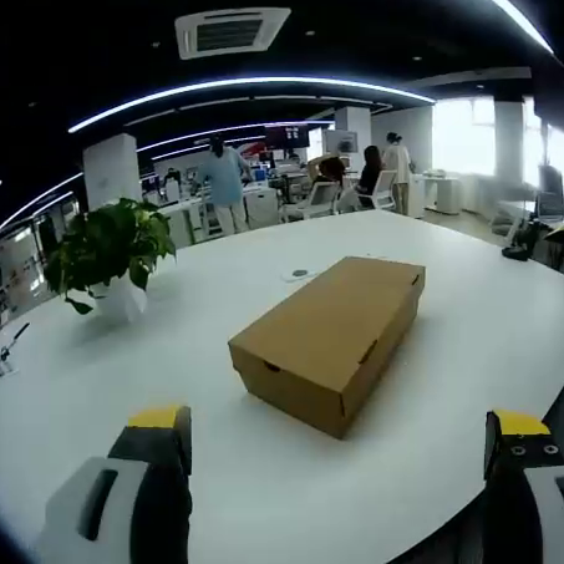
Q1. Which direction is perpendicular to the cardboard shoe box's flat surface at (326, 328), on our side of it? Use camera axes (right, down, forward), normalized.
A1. x=-0.16, y=-0.89, z=-0.42

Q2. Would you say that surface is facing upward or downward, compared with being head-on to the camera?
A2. Up

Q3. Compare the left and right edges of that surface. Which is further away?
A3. Left

